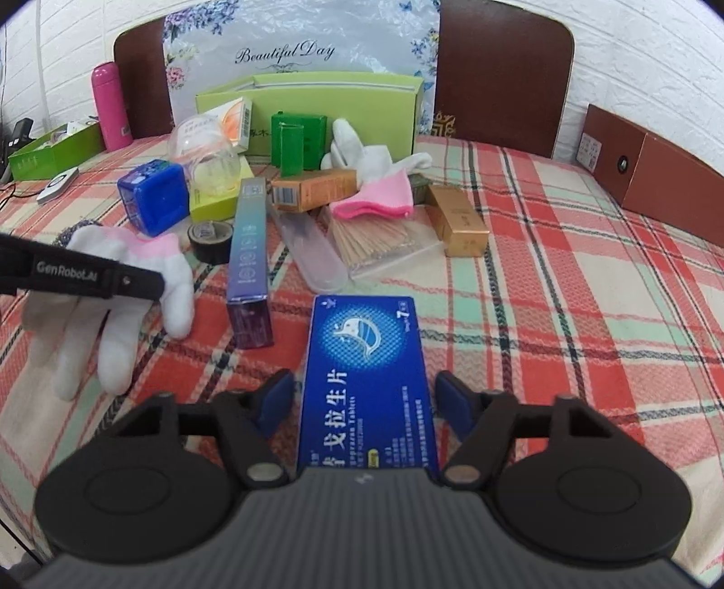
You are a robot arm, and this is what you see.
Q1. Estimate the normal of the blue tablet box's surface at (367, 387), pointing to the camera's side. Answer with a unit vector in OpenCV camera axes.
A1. [0.03, -0.74, -0.68]

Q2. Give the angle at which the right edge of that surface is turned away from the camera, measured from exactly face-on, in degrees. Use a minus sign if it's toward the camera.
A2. 3

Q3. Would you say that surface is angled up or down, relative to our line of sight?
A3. Up

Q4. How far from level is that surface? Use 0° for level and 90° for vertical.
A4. 2 degrees

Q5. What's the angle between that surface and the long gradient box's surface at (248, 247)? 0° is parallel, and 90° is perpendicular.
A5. 3 degrees

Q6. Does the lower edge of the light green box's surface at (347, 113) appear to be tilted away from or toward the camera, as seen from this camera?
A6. Away from the camera

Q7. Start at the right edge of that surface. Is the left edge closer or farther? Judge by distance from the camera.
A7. Farther

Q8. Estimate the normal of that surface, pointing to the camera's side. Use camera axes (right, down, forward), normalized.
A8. [-0.21, 0.70, -0.69]

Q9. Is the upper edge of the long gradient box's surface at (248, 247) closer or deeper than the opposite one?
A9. Deeper

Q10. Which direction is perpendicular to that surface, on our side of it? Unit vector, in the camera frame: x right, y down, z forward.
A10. [0.07, -0.72, -0.69]

